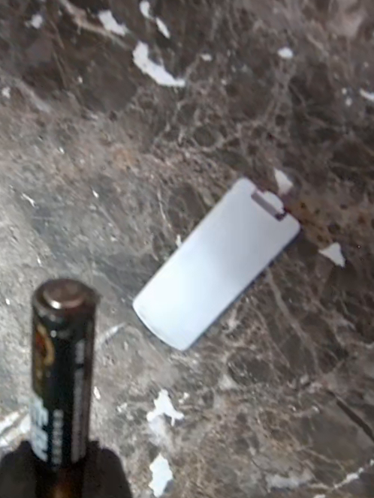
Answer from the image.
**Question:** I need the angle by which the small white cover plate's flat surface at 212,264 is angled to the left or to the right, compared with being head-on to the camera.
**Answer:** 0°

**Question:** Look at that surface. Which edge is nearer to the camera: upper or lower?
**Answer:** the upper edge

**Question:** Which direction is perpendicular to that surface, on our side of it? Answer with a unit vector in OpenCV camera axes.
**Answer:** x=-0.05, y=0.27, z=-0.96

